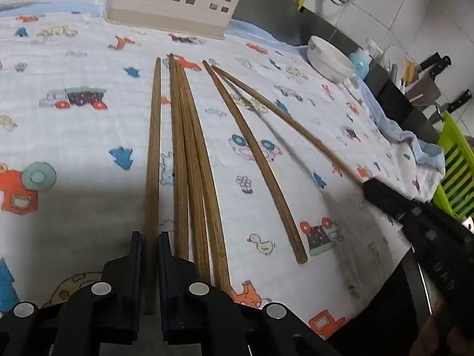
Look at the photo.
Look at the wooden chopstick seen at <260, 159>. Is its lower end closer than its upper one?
yes

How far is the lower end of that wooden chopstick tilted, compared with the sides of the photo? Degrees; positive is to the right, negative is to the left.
26

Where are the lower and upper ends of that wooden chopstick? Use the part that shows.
<303, 263> and <203, 61>

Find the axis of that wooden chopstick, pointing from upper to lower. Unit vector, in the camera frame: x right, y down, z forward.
[0.35, 0.83, -0.44]

